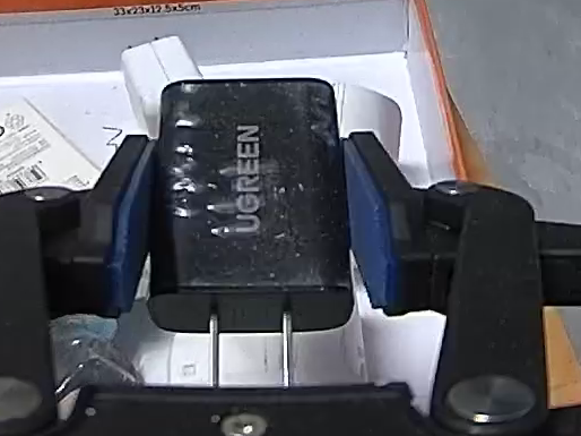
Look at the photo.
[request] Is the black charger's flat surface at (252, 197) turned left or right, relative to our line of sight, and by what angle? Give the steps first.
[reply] Normal (right, down, forward): [0.06, -0.56, -0.83]
Result: Right by 2 degrees
